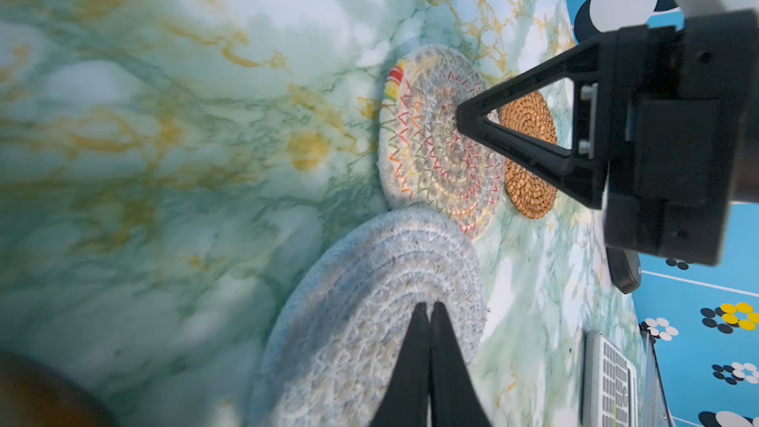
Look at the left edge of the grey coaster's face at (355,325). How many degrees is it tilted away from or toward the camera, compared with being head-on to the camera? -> toward by 38 degrees
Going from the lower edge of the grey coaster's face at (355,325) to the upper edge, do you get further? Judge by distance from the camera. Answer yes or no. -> no
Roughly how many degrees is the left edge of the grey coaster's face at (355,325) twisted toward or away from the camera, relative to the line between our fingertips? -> toward by 48 degrees
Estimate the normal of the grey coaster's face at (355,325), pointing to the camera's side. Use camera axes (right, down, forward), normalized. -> (0.63, 0.07, -0.77)
